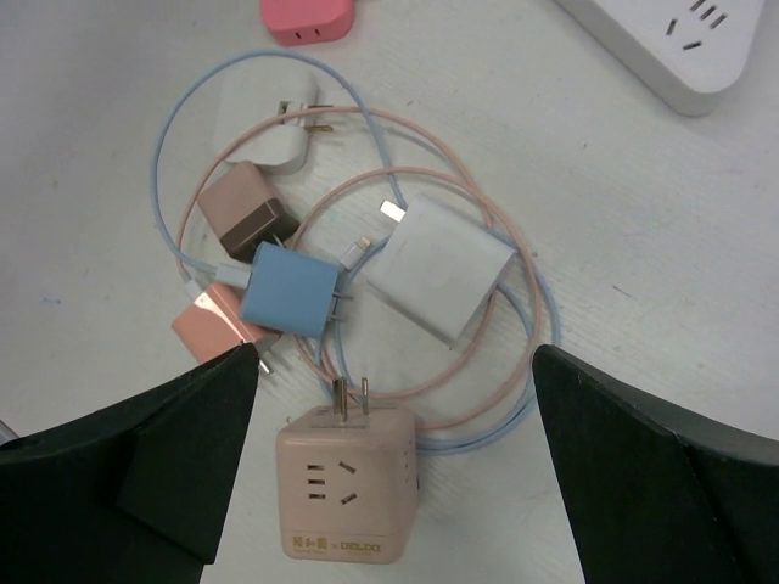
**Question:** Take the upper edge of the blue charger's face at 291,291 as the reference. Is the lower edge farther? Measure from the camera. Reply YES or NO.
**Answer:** NO

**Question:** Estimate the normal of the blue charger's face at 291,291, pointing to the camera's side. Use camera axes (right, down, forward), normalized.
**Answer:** [0.28, -0.33, -0.90]

